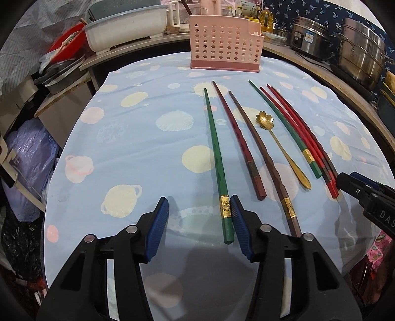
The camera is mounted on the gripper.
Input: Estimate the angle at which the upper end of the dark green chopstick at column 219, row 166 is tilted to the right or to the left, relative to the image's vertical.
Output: Left by 9 deg.
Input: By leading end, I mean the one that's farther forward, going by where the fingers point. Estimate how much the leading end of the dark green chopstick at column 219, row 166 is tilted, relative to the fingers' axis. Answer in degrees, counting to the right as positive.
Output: -3
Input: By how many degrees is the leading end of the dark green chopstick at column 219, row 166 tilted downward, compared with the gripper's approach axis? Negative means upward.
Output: -36
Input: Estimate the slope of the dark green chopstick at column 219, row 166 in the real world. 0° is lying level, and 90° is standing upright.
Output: 1 deg.
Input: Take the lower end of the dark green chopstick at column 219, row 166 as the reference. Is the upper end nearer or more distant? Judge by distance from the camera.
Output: More distant.
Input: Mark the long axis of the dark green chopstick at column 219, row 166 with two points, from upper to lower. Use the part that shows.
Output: column 204, row 88 and column 229, row 244
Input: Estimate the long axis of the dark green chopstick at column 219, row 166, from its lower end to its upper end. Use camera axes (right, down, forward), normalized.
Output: (-0.04, -0.78, 0.63)
